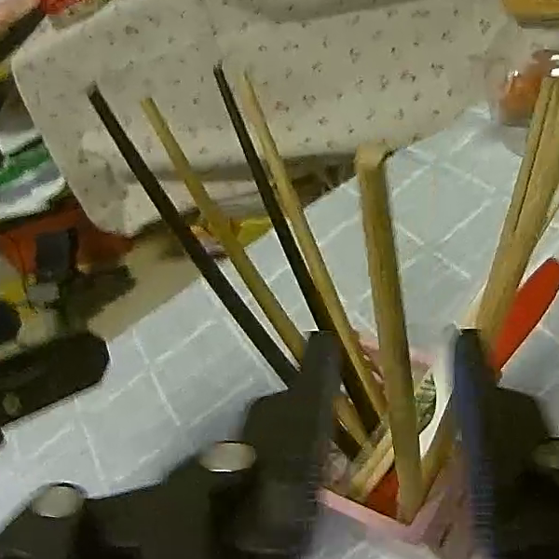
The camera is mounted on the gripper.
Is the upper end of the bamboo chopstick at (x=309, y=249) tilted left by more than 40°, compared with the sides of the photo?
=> no
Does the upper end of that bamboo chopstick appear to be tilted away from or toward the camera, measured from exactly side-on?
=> toward
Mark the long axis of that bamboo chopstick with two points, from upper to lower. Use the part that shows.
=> (x=241, y=77) and (x=385, y=419)
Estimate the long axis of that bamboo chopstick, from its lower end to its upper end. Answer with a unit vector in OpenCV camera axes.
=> [-0.39, -0.90, -0.17]
